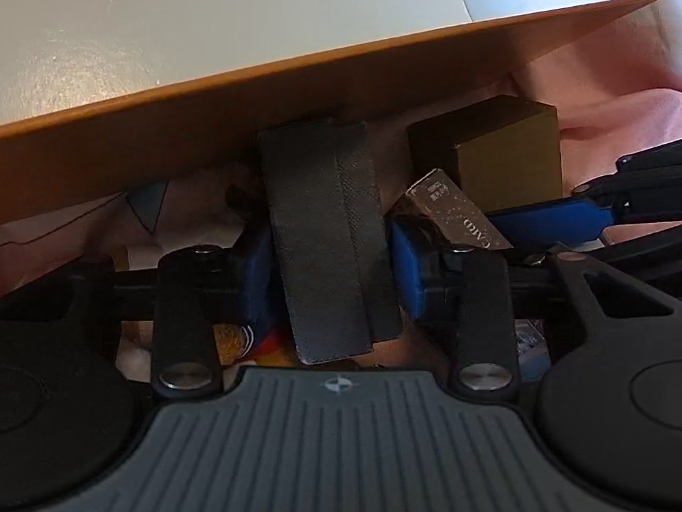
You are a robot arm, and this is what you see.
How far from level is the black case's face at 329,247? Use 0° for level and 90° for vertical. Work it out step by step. Normal (right, down, forward): [0.15, 0.08, -0.98]
Up: [0.42, 0.02, -0.91]
Result: 16 degrees.
